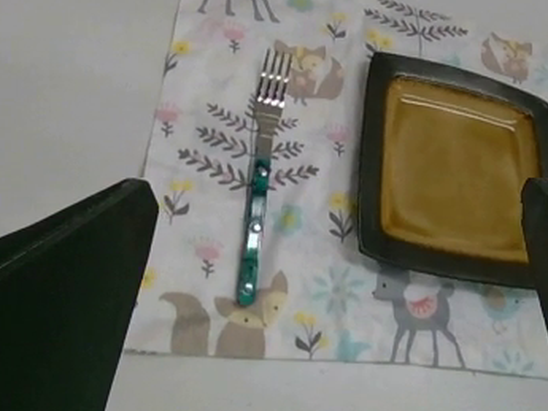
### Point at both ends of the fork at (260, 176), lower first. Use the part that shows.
(244, 305) and (275, 52)

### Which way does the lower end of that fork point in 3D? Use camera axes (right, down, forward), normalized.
(-0.09, 0.93, -0.36)

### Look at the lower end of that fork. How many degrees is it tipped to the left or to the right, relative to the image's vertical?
Left by 7°.

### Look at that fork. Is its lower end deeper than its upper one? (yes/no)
No.

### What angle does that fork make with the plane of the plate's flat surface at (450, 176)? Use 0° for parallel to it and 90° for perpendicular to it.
1°.

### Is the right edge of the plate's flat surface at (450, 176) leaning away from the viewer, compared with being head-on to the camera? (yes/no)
Yes.

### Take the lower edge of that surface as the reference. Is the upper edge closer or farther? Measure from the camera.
Farther.

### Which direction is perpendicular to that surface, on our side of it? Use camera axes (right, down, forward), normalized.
(0.22, -0.31, -0.92)

